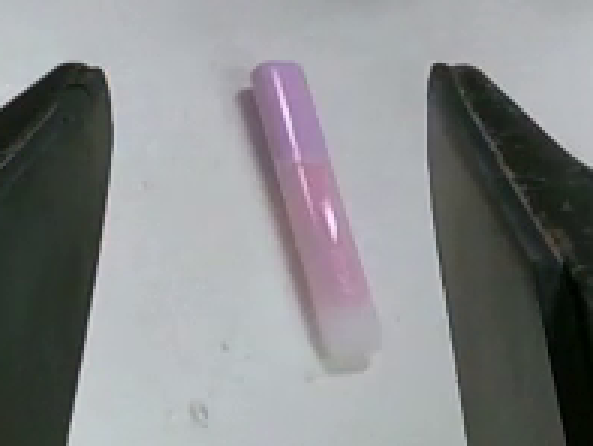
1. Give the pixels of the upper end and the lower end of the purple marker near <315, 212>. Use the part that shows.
<275, 62> and <357, 370>
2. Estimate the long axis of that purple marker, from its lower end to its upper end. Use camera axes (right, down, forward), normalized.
(-0.25, -0.93, 0.29)
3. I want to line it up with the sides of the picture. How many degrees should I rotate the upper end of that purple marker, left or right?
turn it 15 degrees right
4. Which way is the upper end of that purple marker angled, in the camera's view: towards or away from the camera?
away
